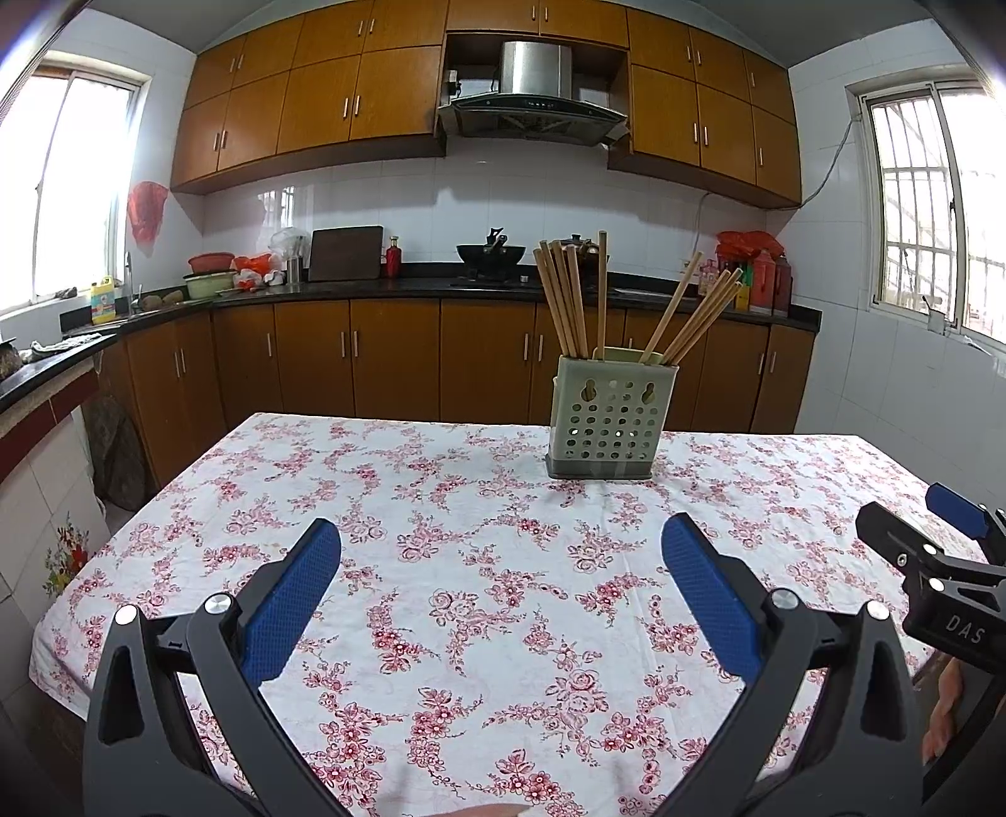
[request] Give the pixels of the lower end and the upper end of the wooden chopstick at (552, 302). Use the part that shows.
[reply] (566, 356) and (537, 247)
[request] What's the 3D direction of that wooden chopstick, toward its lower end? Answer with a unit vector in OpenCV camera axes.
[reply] x=0.29, y=0.71, z=0.64
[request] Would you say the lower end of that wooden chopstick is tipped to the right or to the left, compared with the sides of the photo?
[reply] Right.
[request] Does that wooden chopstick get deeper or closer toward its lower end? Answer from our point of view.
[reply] Deeper.
